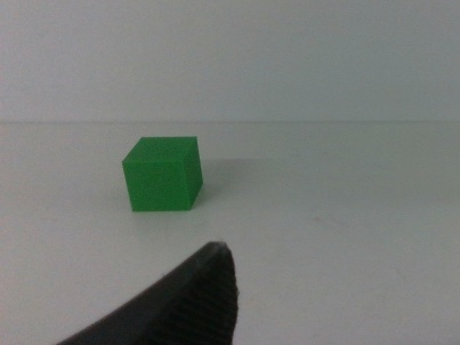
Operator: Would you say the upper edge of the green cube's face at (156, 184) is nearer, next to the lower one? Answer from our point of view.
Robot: Yes.
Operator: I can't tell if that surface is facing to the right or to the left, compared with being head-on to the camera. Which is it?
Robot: To the left.
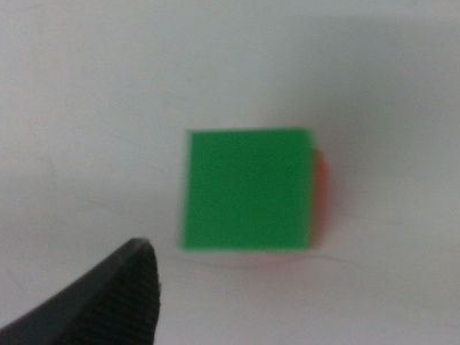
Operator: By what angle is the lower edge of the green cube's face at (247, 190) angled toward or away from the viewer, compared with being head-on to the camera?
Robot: 3° toward the viewer.
